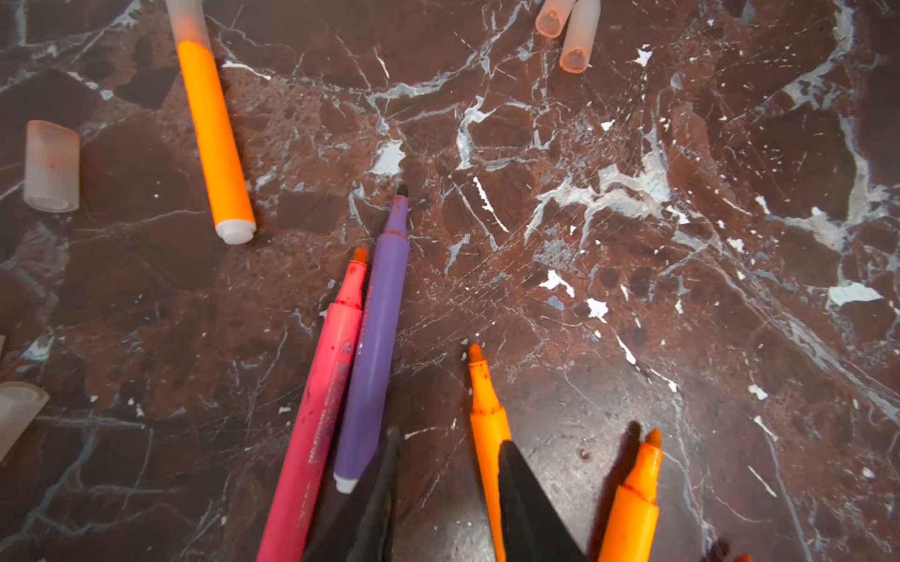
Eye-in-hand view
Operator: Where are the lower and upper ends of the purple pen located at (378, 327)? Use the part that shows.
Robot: (349, 493) and (403, 185)
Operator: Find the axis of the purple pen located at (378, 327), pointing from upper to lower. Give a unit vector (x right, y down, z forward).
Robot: (-0.15, 0.97, -0.18)
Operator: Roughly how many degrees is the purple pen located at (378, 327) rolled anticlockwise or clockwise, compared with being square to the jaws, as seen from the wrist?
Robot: 11° clockwise
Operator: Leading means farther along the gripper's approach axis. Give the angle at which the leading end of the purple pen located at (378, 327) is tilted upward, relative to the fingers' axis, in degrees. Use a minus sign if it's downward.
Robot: 53
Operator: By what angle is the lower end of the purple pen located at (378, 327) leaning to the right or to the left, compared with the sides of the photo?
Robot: 10° to the left
